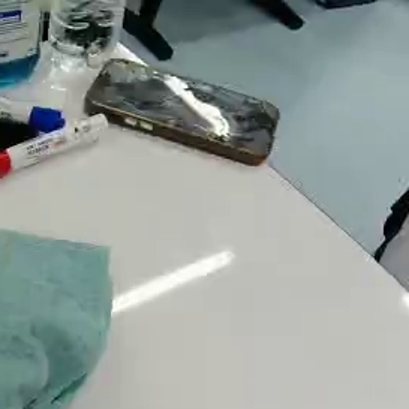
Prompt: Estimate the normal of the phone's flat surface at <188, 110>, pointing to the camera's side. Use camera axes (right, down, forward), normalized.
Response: [0.42, -0.68, -0.60]

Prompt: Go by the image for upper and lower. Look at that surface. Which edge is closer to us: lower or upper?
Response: lower

